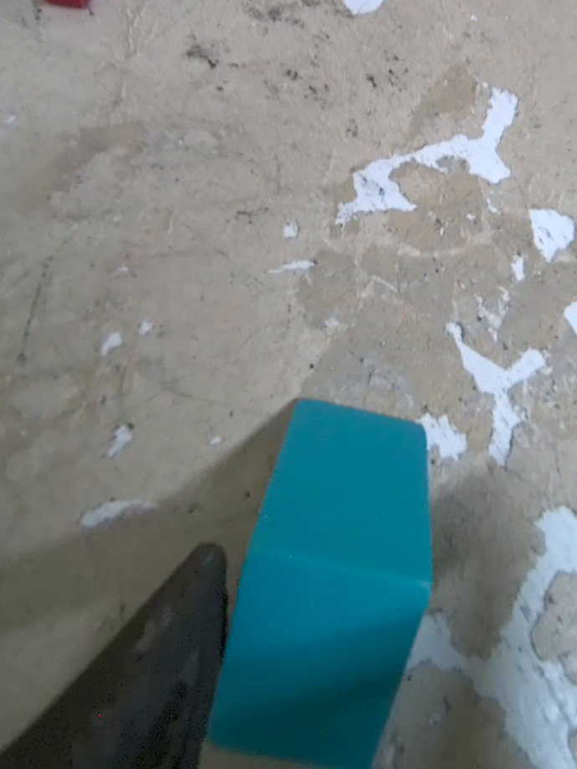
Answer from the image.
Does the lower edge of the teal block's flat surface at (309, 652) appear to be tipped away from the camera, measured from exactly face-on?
yes

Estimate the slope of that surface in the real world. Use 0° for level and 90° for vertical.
41 degrees

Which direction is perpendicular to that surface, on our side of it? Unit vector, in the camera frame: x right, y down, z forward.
[-0.24, 0.39, -0.89]

